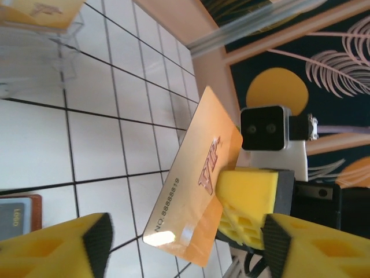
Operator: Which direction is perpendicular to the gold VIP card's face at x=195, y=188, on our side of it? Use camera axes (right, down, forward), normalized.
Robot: (0.75, 0.00, -0.66)
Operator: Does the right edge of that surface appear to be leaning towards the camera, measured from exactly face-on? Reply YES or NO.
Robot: NO
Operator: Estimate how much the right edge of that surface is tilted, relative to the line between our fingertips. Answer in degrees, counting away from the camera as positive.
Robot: 49
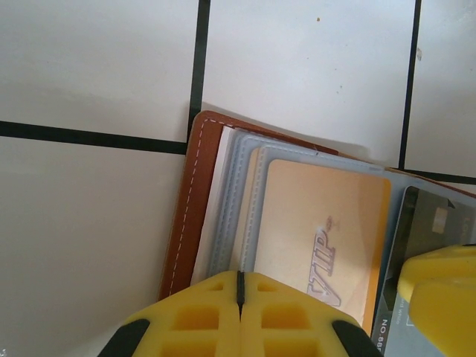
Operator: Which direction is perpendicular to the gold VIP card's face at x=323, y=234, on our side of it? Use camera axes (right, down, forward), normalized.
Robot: (0.36, 0.04, -0.93)
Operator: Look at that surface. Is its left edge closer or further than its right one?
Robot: Closer.
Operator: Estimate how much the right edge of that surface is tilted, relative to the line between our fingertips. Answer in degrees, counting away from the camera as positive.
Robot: 21
